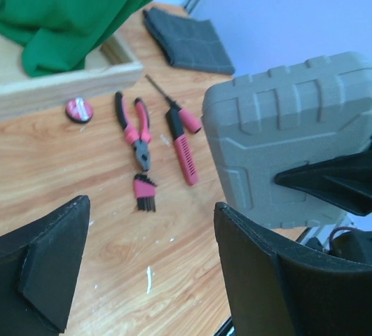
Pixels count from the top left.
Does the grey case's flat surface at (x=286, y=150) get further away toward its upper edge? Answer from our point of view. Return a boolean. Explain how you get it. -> Normal (right, down, forward): (-0.03, 0.75, -0.66)
Result: false
